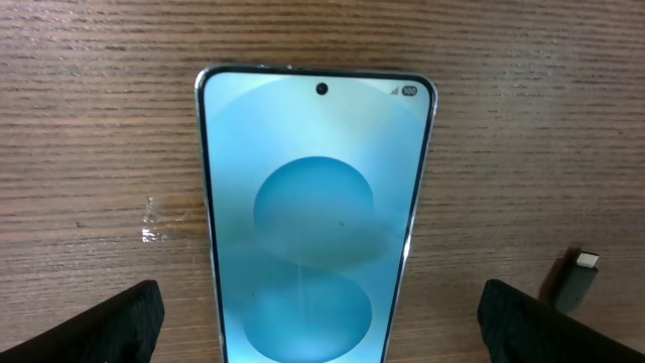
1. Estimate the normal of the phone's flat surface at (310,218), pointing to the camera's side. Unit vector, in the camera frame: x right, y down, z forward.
x=0.13, y=0.40, z=-0.91
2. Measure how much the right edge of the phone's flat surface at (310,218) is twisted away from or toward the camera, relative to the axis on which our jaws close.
8° away.
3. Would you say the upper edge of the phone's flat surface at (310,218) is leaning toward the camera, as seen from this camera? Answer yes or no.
Yes.
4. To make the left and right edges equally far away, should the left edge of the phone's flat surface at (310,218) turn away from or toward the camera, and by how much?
Turn it 6° away from the camera.
